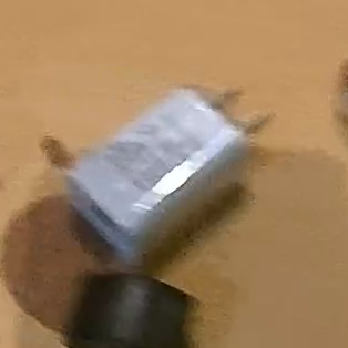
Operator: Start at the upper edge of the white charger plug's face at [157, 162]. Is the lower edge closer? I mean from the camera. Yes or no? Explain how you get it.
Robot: Normal (right, down, forward): (-0.05, -0.51, -0.86)
Result: Yes
